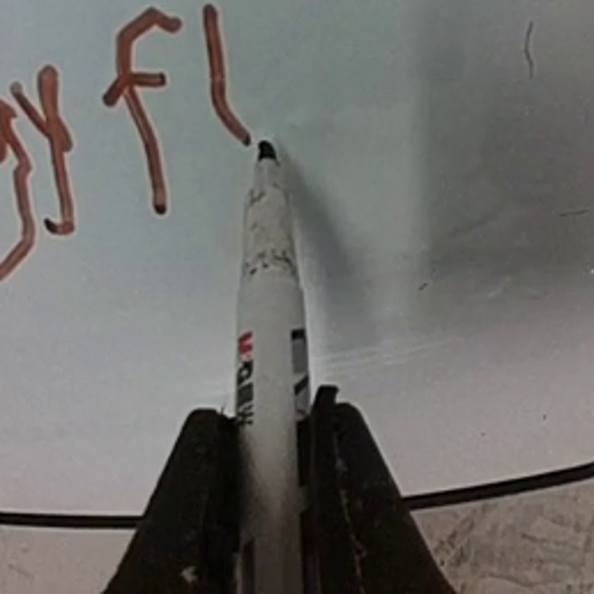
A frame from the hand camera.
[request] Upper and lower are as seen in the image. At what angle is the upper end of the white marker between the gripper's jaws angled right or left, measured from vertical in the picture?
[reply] 1 degree left
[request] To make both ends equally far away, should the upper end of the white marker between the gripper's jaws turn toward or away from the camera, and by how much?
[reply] Turn it 53 degrees toward the camera
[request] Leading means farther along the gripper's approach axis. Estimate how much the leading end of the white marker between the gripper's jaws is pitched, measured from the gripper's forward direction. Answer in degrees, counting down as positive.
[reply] 7
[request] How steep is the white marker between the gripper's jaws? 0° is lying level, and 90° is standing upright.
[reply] 32 degrees
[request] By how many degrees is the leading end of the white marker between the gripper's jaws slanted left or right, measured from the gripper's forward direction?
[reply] 0 degrees
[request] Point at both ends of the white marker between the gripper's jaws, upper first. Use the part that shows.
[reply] (267,141) and (274,593)
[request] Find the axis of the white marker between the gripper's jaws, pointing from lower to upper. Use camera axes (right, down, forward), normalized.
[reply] [-0.04, -0.61, 0.79]
